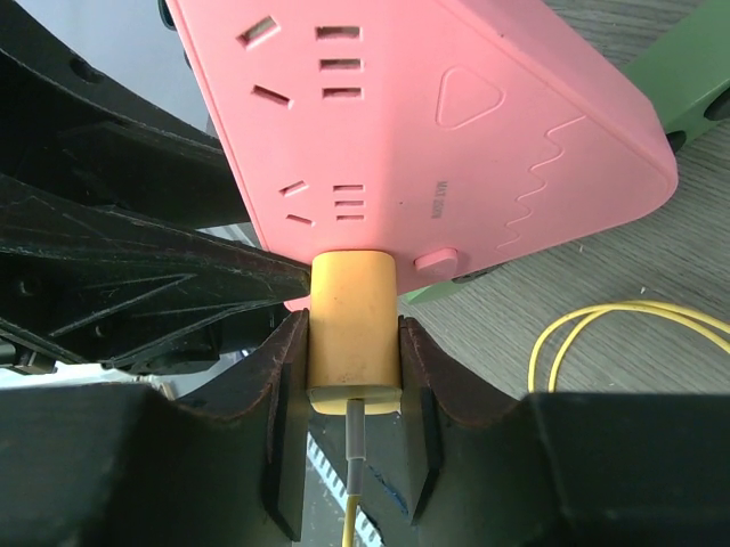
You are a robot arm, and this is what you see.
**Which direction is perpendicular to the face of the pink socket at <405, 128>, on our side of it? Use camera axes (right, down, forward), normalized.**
(0.00, 0.87, -0.50)

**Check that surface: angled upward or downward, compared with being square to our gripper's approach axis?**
Down.

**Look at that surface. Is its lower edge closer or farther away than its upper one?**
Farther away.

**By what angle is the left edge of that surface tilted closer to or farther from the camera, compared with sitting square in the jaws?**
Closer by 1 deg.

